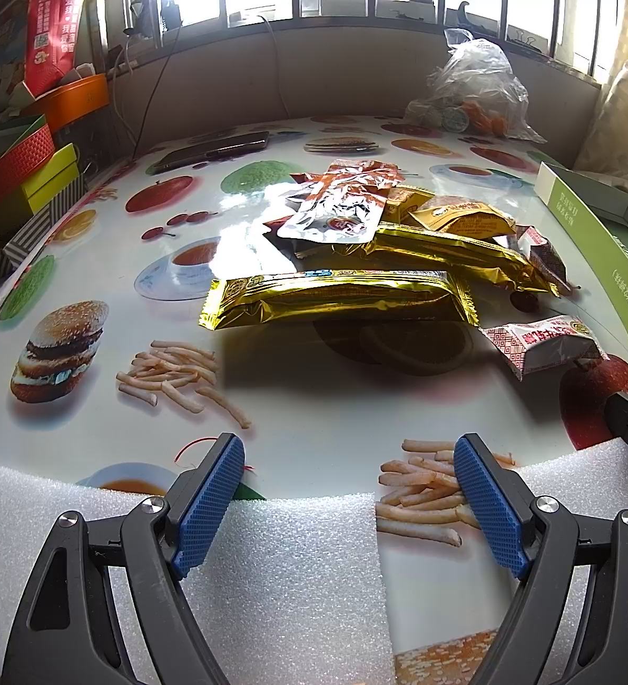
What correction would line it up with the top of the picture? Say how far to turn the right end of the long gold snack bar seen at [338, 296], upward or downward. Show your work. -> Ends: right [478, 296]; left [198, 303]
Result: turn it 1° downward
